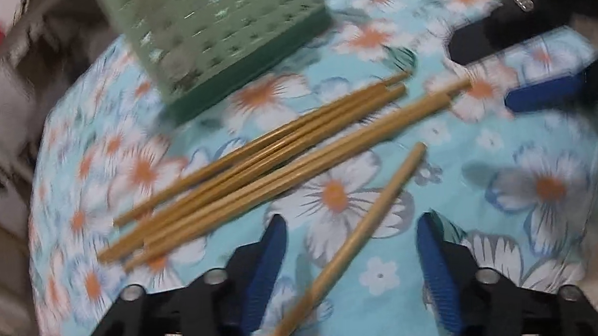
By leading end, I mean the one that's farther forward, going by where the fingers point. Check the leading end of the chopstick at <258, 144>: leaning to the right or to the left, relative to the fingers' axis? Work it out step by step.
Ends: right <409, 71>; left <115, 225>
Axis, left to right (right, down, forward): x=0.89, y=-0.46, z=0.03
Fingers: x=0.16, y=-0.33, z=0.93
Result: to the right

